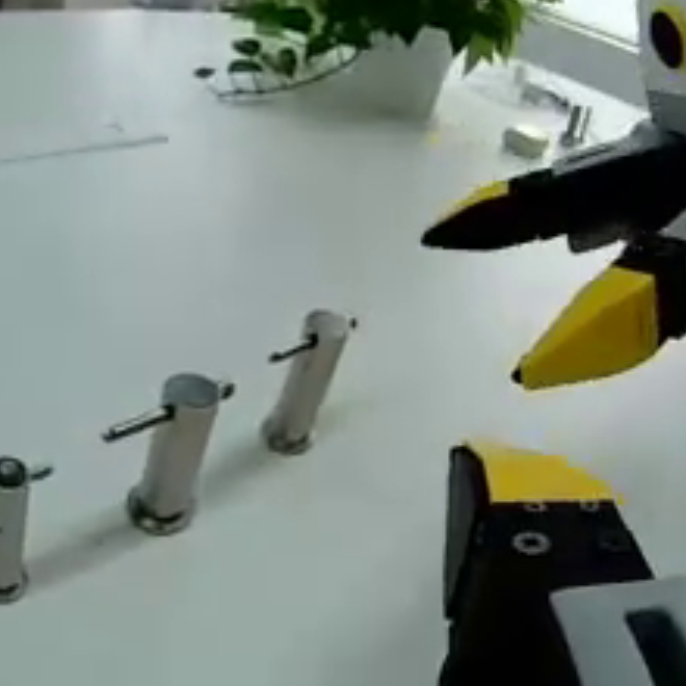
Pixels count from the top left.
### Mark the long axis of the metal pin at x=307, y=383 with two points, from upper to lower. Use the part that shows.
x=333, y=312 and x=278, y=452

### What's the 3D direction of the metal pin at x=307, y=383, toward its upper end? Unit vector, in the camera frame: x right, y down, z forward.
[0.30, -0.81, -0.51]

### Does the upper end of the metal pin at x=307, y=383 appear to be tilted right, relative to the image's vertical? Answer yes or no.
yes

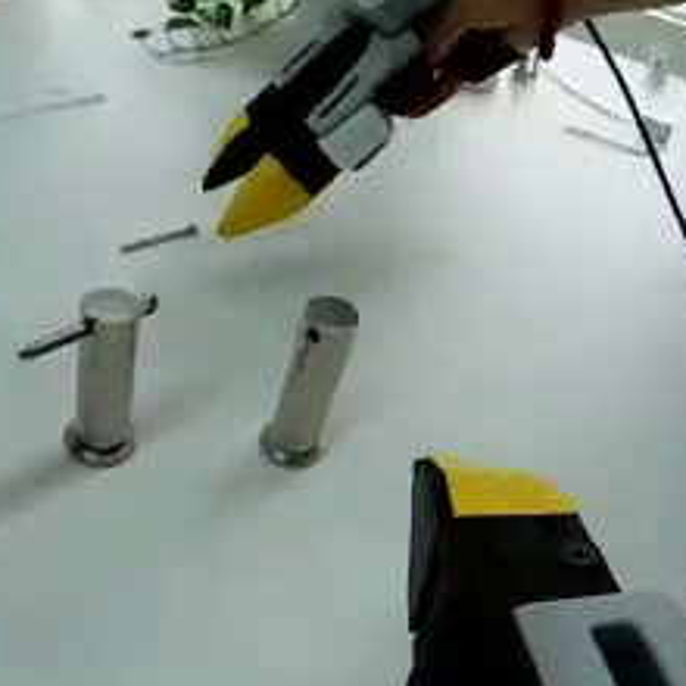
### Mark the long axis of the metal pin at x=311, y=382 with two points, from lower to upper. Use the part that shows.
x=281, y=464 and x=338, y=298

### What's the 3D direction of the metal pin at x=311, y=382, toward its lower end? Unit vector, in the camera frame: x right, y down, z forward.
[-0.25, 0.78, 0.58]

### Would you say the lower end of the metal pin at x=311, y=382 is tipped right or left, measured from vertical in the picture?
left

